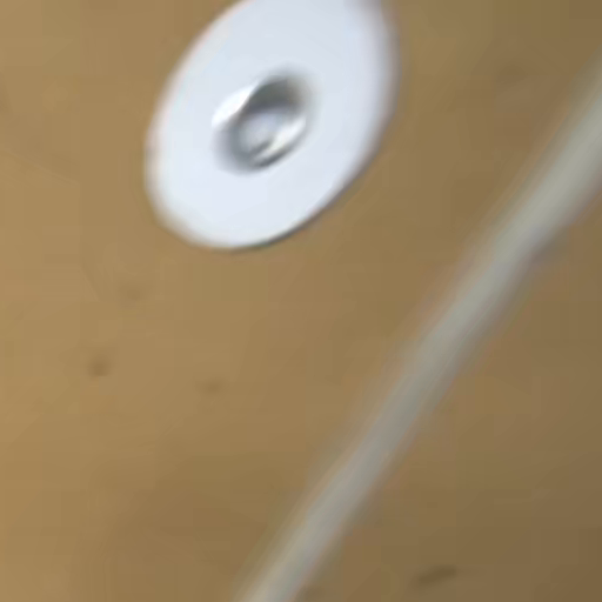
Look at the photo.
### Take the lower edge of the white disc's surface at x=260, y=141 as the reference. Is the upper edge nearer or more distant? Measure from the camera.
nearer

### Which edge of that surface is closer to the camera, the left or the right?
the left edge

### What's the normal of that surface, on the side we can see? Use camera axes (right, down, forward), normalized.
(0.19, 0.31, -0.93)

